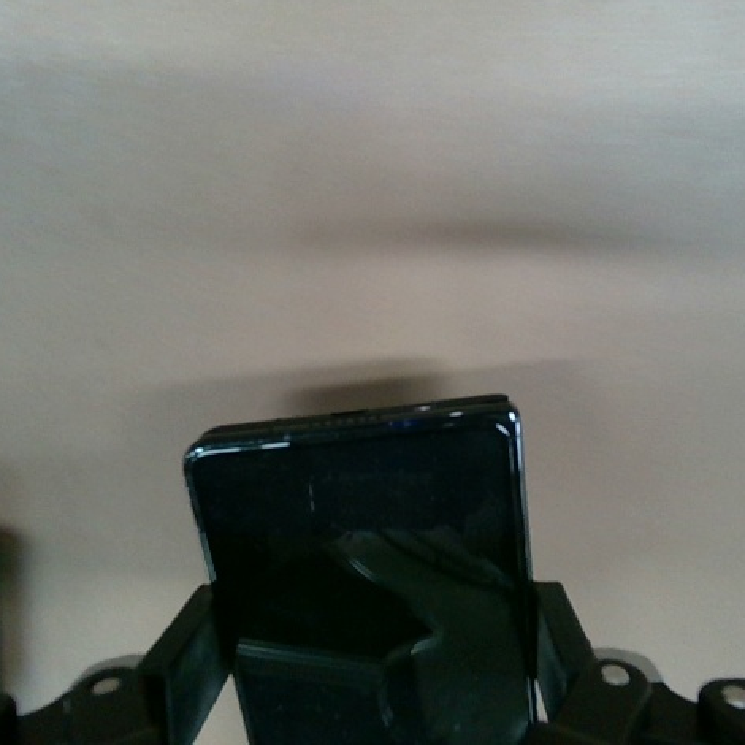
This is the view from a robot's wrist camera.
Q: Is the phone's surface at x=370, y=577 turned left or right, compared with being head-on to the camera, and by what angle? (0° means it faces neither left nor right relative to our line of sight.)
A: 3° left.
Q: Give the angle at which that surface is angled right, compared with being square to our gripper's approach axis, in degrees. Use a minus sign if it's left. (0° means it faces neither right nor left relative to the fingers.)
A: 2
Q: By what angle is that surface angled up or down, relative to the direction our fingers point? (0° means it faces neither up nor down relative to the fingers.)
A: 8° down.
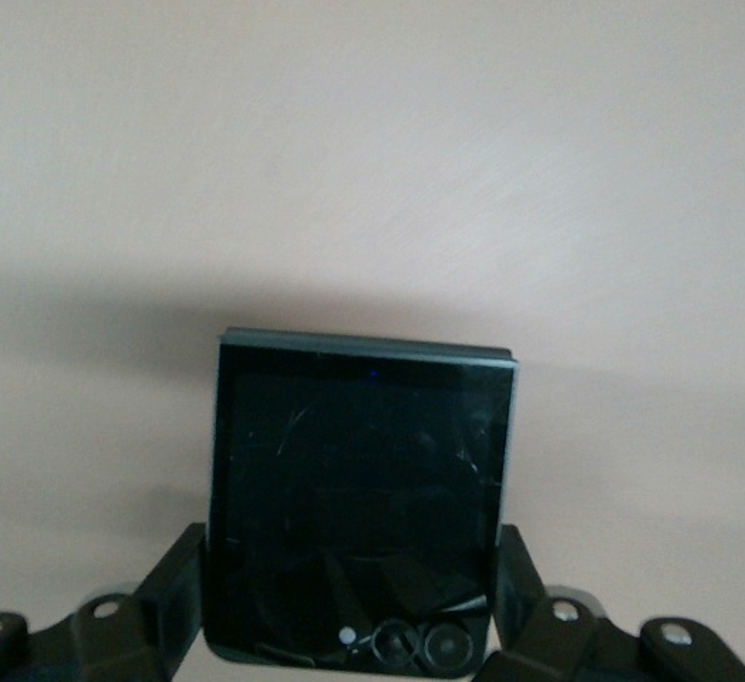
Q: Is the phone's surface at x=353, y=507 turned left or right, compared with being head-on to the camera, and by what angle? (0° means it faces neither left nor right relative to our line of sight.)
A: 4° left.
